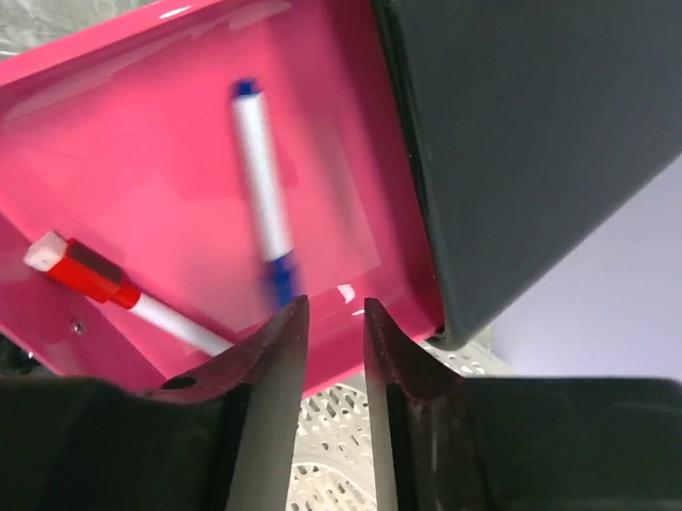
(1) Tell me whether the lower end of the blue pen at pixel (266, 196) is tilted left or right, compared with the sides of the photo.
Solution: Right
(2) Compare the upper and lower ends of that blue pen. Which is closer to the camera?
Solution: The upper end
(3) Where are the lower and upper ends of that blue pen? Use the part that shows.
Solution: (288, 305) and (244, 79)
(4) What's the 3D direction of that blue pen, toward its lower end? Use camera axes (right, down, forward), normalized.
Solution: [0.06, 0.79, 0.61]
